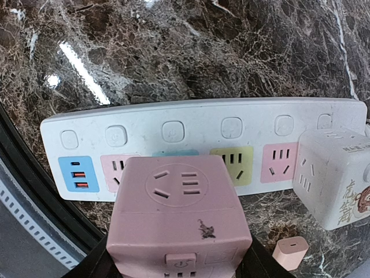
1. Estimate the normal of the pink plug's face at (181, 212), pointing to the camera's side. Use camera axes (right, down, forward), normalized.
(0.01, -0.87, -0.50)
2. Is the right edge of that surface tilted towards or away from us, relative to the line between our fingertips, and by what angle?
0°
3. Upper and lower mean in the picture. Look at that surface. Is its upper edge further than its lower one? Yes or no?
Yes
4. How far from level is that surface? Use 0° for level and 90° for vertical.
77°
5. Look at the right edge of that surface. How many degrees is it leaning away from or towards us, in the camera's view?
0°
